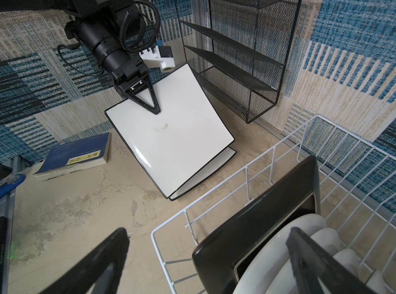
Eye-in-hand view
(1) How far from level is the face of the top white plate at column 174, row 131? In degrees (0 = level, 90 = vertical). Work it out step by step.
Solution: Normal (right, down, forward): (0.27, -0.04, -0.96)
Up: (-0.10, -0.66, -0.74)
Result: 44 degrees
